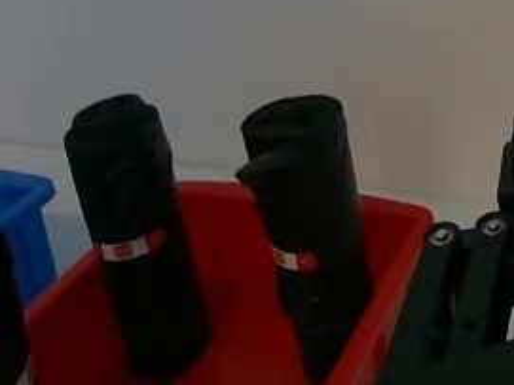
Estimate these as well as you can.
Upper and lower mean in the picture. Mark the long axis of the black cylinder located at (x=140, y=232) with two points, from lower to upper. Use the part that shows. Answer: (x=178, y=373) and (x=104, y=100)
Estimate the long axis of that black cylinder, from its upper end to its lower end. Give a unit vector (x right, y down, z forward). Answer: [0.20, 0.79, 0.58]
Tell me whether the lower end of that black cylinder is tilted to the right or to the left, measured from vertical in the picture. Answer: Right
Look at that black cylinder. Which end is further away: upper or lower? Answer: Lower
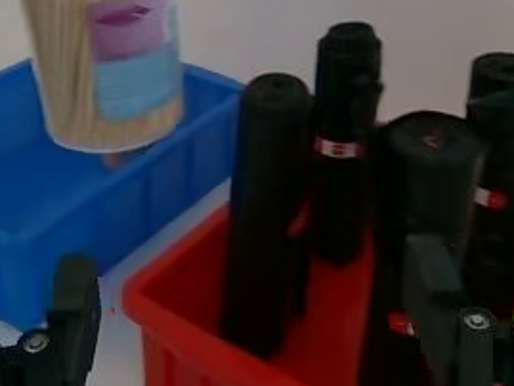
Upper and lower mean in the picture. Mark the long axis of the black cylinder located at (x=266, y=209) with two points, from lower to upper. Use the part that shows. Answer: (x=255, y=355) and (x=276, y=73)
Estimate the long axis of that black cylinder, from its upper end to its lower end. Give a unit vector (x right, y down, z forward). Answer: [-0.06, 0.79, 0.61]
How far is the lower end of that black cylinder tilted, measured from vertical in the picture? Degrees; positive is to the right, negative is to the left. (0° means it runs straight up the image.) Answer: -4
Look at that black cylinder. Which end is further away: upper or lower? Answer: Lower
